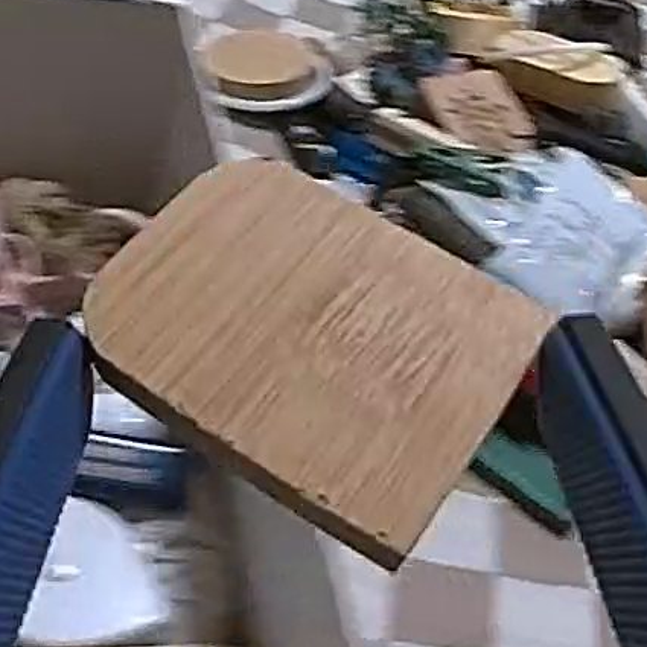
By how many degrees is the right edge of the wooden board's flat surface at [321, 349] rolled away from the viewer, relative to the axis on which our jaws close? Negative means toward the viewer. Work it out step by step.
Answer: Normal (right, down, forward): [-0.01, -0.42, -0.91]
Line between the fingertips: [1.00, 0.00, 0.03]
Result: -2
